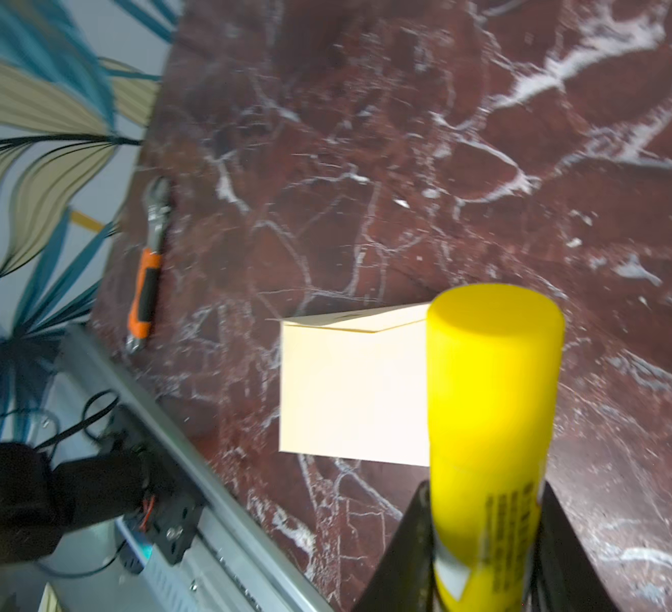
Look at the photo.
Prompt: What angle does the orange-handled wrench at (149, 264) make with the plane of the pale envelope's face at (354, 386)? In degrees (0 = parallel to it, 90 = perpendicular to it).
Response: 1°.

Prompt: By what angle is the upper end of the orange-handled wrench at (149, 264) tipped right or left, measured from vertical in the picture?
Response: 9° right.

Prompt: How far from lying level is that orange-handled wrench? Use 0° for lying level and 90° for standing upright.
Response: 1°.

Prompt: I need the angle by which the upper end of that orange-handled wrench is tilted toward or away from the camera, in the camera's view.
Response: 5° away from the camera.

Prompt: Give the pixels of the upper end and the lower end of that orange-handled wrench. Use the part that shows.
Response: (163, 177) and (135, 352)

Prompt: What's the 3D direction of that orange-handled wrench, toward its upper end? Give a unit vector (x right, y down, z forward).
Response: x=0.10, y=-0.99, z=0.04

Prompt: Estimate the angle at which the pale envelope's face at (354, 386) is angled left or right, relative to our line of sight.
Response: 44° left.

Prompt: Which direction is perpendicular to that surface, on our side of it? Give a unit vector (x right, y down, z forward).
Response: x=-0.73, y=-0.09, z=-0.68

